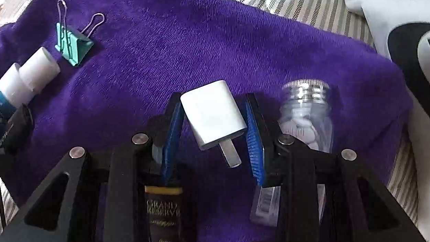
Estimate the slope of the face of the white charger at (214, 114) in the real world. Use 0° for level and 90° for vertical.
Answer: 2 degrees
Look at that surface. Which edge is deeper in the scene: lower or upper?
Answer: Upper
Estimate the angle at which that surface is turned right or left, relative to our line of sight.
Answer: Left by 3 degrees
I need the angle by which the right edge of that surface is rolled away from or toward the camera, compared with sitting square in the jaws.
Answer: Toward by 3 degrees
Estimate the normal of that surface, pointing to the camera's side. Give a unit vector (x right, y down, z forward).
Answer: (-0.04, -0.18, -0.98)
